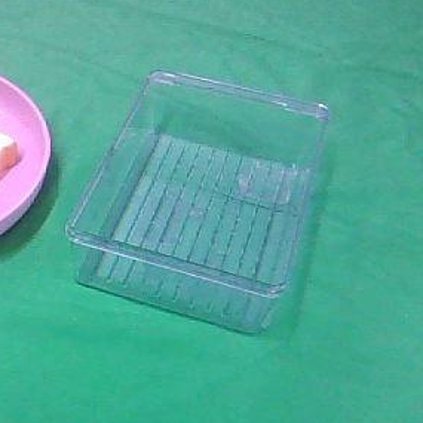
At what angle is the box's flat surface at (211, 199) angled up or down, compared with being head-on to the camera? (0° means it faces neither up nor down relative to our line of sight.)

Up by 50 degrees

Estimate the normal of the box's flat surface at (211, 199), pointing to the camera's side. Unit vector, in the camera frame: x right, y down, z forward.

[0.18, -0.74, -0.65]

